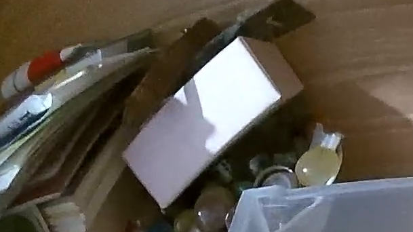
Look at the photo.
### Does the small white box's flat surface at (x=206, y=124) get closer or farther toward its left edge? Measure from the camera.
farther

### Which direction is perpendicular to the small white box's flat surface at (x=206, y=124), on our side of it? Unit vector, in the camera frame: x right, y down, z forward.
x=-0.30, y=0.16, z=-0.94

